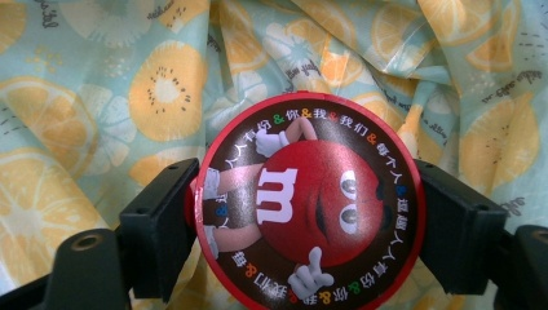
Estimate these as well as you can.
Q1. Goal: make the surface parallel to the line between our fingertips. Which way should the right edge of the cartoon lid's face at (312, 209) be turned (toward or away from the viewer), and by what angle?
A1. 0 degrees

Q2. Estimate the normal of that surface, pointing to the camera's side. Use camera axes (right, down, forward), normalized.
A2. [0.01, -0.09, -1.00]

